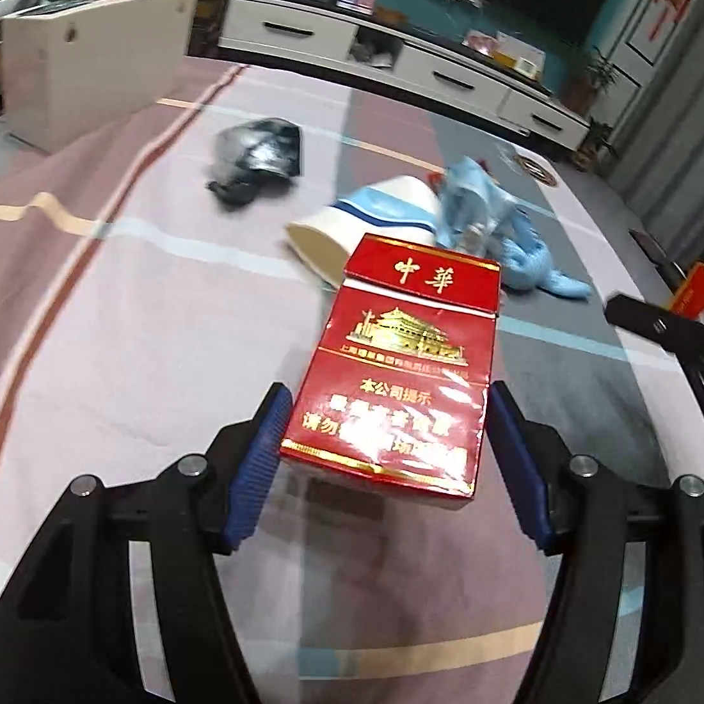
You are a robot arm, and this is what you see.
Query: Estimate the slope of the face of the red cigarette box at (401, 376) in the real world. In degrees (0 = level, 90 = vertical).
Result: 19°
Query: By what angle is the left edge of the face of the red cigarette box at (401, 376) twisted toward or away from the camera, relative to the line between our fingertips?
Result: 1° toward the camera
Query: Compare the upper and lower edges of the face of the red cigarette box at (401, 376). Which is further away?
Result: the upper edge
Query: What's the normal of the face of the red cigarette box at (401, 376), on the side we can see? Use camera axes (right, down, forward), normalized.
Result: [-0.04, -0.50, -0.86]
